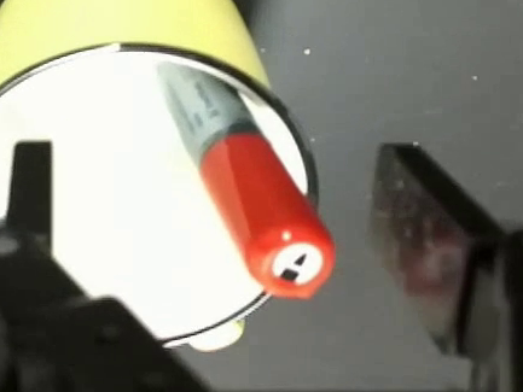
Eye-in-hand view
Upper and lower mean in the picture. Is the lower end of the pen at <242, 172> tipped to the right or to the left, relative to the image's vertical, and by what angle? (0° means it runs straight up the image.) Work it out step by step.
Ends: lower <313, 294>; upper <175, 57>
Result: Right by 30 degrees
